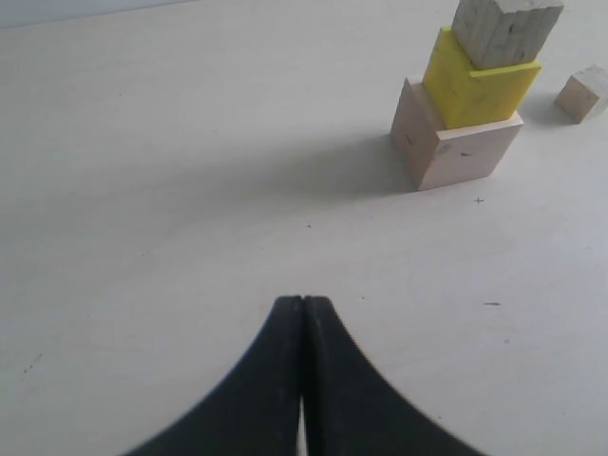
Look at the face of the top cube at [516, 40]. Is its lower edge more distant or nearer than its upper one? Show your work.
Normal (right, down, forward): [0.22, 0.84, -0.50]
Result: more distant

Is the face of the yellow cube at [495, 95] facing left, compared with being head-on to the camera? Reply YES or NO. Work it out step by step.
Normal (right, down, forward): [0.22, 0.84, -0.50]
Result: NO

